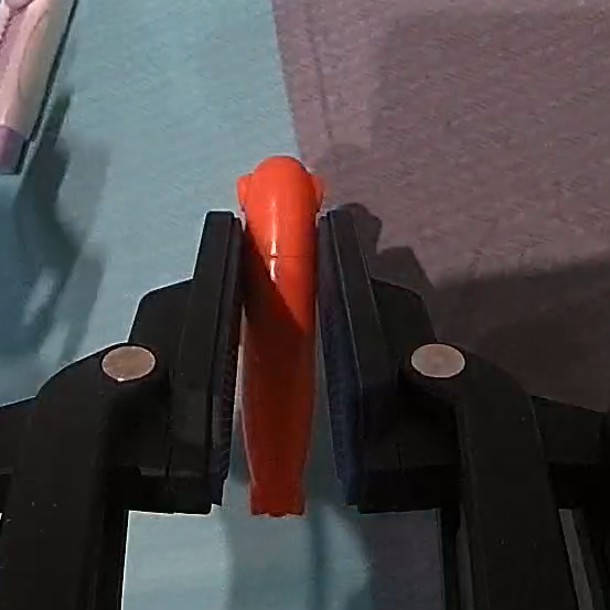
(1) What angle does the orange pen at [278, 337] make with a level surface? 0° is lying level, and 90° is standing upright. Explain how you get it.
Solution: Ends: upper [280, 157]; lower [276, 515]
Axis, lower to upper (right, down, forward): (0.01, -1.00, -0.10)
Up: (-0.29, -0.16, -0.94)
Result: 14 deg
